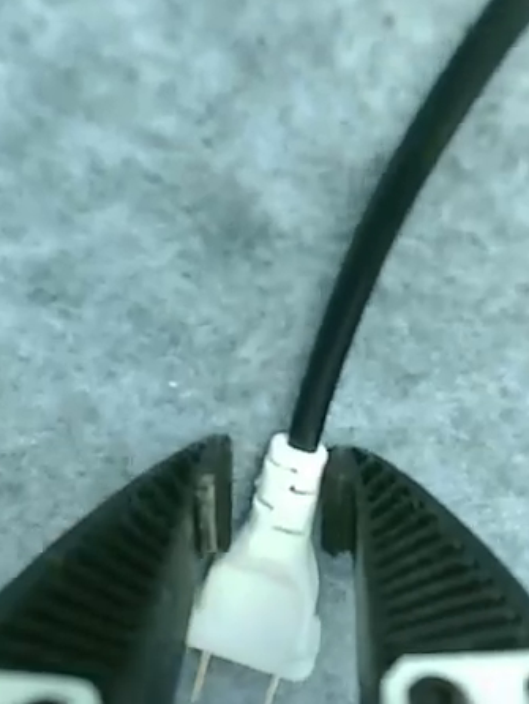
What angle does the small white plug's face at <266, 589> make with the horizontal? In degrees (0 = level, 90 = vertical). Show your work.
Normal (right, down, forward): [-0.16, 0.33, -0.93]
Up: [-0.03, 0.43, -0.90]
Result: 9°

